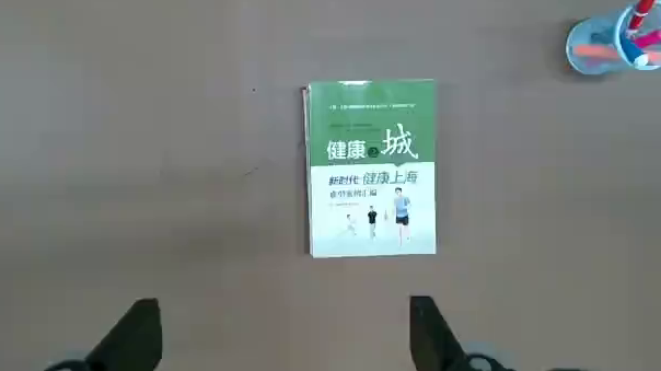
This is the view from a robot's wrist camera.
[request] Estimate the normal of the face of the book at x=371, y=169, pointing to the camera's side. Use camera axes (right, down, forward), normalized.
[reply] x=0.11, y=0.15, z=-0.98
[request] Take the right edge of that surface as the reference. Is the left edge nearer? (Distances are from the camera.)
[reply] Yes.
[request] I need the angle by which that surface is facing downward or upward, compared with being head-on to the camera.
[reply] 6 deg down.
